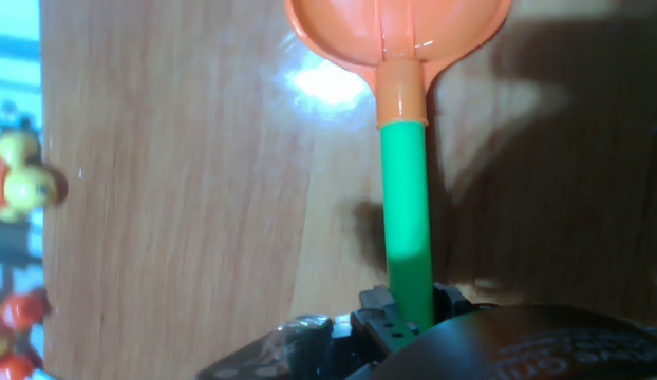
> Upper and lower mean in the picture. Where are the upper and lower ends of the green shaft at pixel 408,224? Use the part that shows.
401,121 and 414,331
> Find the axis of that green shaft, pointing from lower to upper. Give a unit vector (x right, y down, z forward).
[-0.04, -0.99, 0.15]
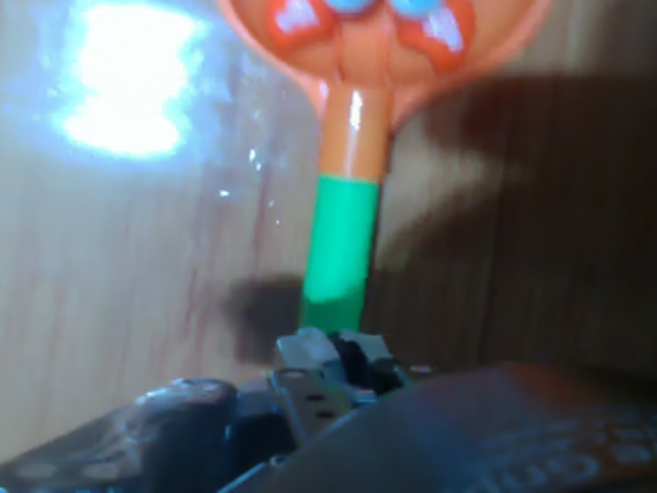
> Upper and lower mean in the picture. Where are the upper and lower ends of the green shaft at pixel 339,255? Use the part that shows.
348,178 and 330,333
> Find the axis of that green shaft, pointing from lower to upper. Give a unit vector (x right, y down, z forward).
[0.12, -0.97, -0.20]
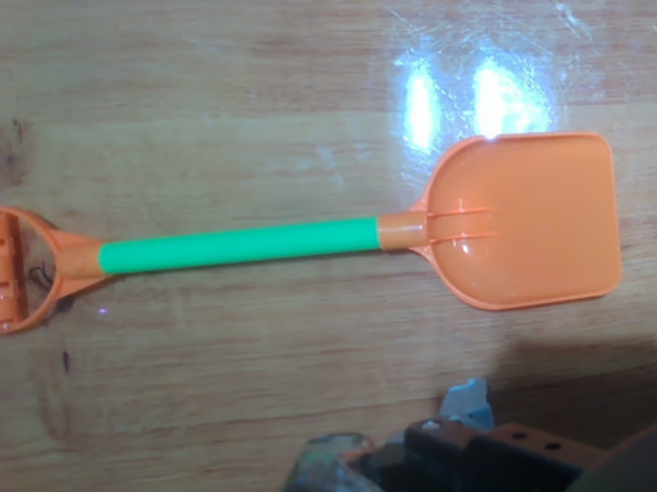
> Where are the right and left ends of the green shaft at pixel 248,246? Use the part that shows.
378,232 and 99,261
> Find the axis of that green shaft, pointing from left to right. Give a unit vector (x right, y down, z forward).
[0.95, -0.10, -0.31]
